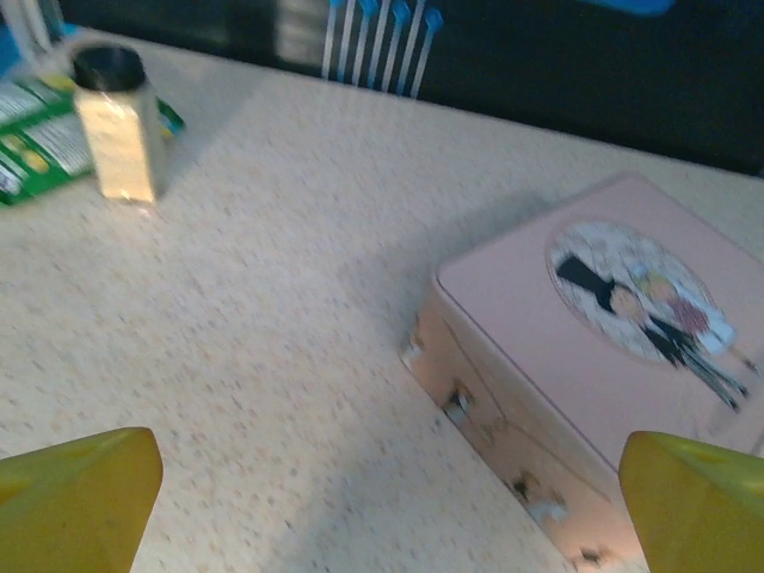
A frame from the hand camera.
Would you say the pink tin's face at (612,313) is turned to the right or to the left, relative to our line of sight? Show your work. Normal (right, down, forward): (0.21, -0.62, -0.76)
Result: to the right
